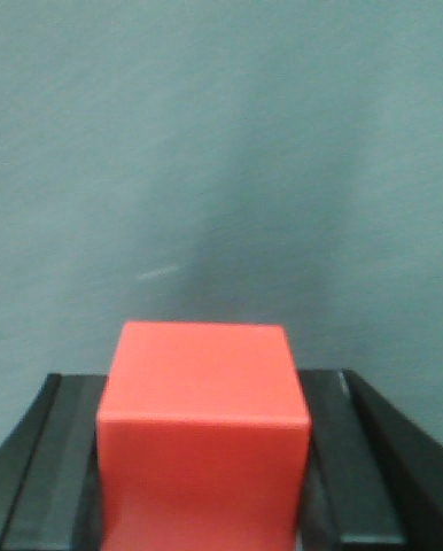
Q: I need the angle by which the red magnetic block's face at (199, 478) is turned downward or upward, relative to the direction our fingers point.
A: 4° down
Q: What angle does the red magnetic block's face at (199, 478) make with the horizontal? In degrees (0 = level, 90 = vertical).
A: 40°
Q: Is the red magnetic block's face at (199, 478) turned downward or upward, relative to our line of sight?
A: Down
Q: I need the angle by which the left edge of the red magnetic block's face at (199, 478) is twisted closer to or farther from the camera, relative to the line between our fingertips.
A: 2° farther
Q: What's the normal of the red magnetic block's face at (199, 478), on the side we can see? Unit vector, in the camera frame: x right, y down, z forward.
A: [0.01, 0.46, -0.89]
